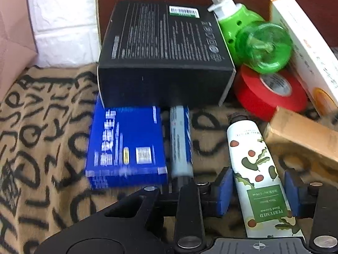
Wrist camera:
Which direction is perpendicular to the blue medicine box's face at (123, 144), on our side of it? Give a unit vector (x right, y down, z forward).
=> [0.04, -0.68, -0.73]
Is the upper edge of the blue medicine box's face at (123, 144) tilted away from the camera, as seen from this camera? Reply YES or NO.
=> YES
